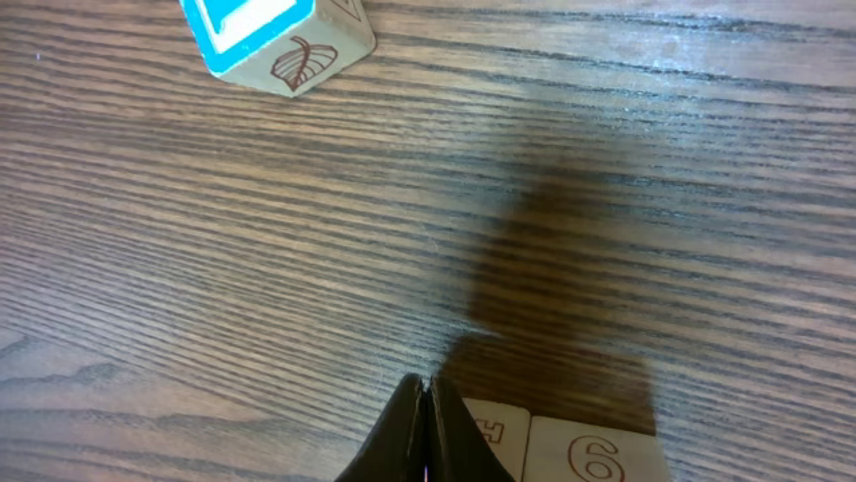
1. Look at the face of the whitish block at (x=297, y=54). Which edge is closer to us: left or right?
Left
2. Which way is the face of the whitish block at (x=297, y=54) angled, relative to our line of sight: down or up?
Down
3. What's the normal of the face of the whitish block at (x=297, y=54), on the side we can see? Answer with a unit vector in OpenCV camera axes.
[0.39, 0.92, 0.04]
